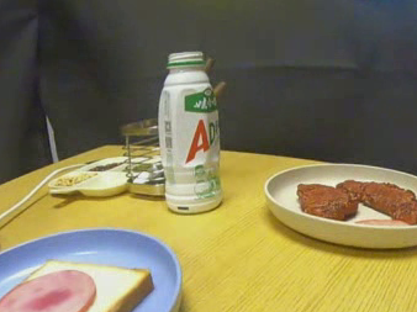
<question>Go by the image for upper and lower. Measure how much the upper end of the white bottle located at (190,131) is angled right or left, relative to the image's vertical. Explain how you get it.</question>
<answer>Ends: upper (187,51); lower (196,212)
Result: Left by 3 degrees.</answer>
